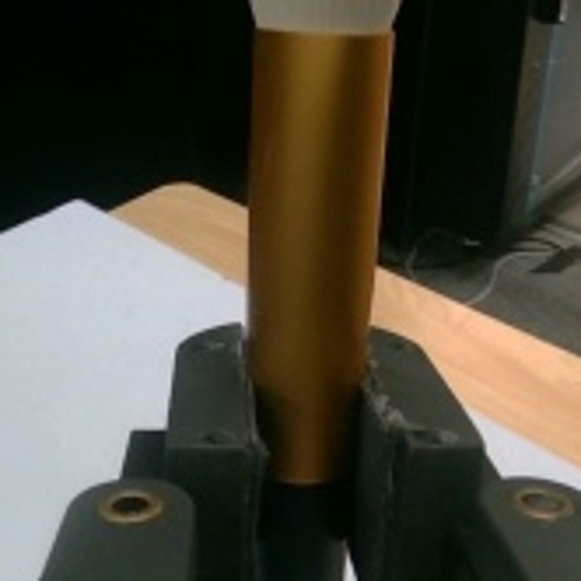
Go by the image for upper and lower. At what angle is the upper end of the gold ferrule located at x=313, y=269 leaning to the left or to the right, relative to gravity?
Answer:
to the right by 5°
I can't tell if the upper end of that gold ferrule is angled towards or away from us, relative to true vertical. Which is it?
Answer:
away from us
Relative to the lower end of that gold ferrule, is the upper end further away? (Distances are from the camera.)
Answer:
no
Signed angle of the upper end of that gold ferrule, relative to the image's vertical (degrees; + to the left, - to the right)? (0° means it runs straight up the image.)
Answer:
-4
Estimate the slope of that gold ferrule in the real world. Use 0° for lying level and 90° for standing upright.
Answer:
71°
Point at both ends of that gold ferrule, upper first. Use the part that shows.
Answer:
x=328, y=32 and x=300, y=481
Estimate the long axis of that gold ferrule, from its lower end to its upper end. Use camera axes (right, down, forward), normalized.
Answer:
[0.05, -0.96, -0.27]
